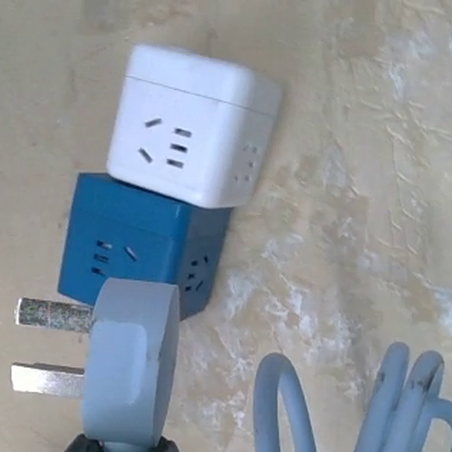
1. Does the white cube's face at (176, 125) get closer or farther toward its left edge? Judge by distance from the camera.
farther
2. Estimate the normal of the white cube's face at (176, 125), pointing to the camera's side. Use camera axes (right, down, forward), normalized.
[-0.34, 0.07, -0.94]
